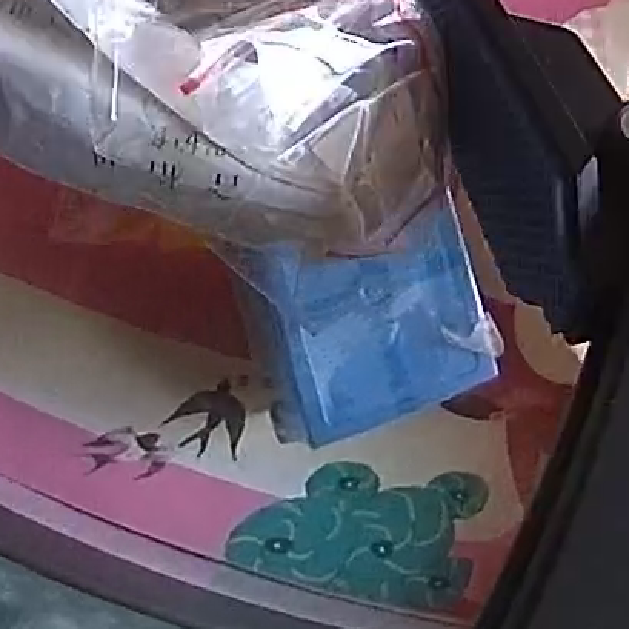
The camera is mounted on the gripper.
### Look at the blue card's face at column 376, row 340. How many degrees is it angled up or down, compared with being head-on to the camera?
9 deg down

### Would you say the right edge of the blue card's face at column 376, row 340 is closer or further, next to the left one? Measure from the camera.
further

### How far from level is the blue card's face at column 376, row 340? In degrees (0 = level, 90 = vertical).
18 deg

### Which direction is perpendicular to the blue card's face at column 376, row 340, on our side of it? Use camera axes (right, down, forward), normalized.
x=0.21, y=0.12, z=-0.97

